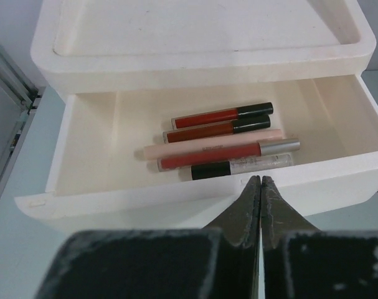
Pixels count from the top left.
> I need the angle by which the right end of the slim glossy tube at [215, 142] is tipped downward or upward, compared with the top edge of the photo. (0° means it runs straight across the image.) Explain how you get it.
Ends: right [282, 132]; left [143, 153]
Result: Up by 9 degrees
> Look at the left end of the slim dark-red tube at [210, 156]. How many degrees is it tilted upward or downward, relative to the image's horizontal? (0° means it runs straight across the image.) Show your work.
Ends: left [158, 165]; right [260, 148]
Result: Down by 9 degrees
